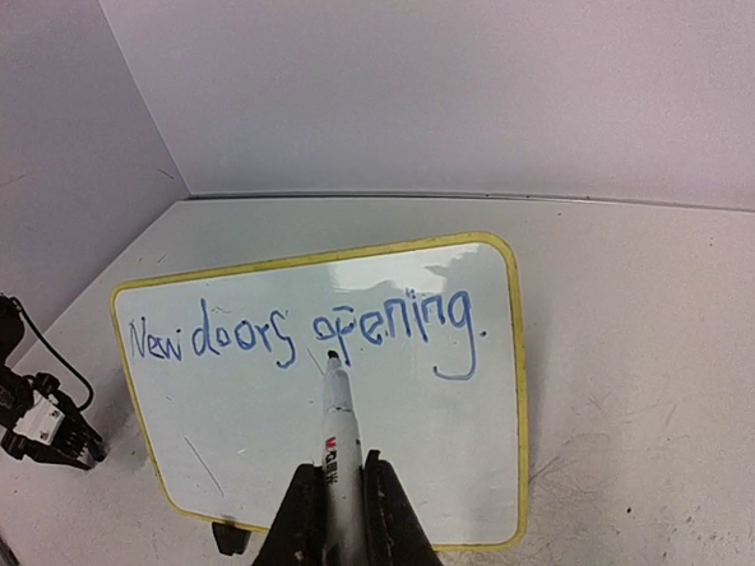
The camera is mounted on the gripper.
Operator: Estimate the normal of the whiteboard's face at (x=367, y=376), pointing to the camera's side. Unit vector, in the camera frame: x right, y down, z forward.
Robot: x=-0.25, y=0.17, z=-0.95
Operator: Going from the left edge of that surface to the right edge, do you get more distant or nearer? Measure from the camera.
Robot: nearer
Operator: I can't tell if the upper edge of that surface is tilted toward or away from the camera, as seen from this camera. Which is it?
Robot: toward the camera
